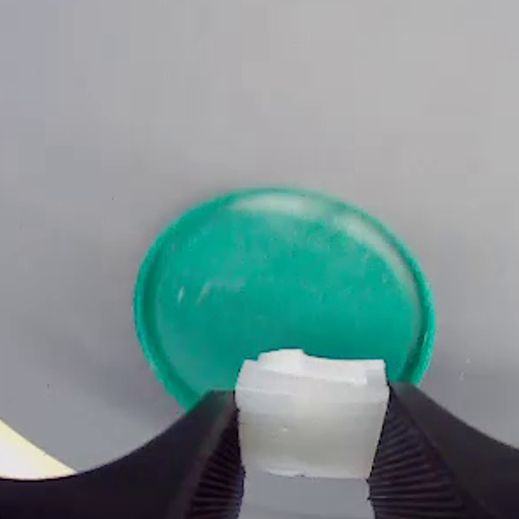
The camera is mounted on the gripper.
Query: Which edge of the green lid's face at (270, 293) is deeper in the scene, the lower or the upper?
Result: lower
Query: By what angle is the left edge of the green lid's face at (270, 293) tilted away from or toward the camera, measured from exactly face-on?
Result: 9° away
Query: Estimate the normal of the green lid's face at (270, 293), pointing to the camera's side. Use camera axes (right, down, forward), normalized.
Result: x=-0.17, y=0.26, z=-0.95
